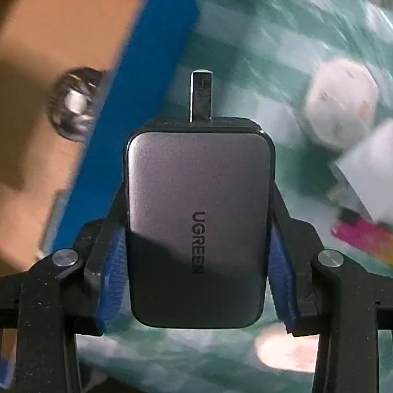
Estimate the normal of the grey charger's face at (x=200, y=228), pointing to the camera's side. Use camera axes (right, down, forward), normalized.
(-0.05, 0.30, -0.95)
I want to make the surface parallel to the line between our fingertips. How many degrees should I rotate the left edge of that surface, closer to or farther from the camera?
turn it 3° closer to the camera
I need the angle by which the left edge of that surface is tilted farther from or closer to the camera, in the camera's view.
3° farther from the camera
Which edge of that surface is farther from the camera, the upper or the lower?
the lower edge
